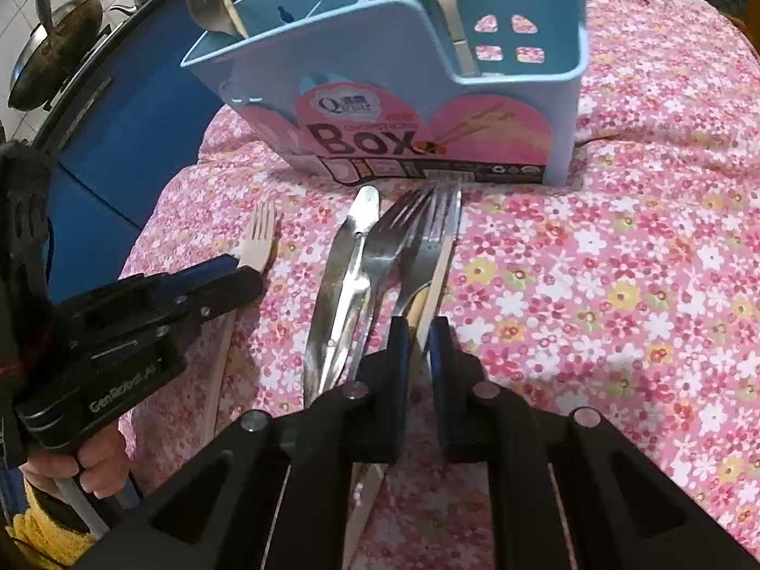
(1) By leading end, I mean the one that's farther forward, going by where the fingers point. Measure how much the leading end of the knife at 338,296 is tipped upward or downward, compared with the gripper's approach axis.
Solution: 51° upward.
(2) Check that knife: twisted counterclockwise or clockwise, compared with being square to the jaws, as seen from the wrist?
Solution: Clockwise.
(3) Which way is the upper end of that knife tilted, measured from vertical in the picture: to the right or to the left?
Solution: To the right.
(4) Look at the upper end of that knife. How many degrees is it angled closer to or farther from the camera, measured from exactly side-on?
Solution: 14° farther from the camera.
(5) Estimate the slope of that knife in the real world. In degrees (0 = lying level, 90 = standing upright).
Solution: 2°.
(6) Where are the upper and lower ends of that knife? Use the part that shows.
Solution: 366,184 and 315,409
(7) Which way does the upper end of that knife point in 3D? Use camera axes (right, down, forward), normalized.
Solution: [0.19, -0.94, 0.28]
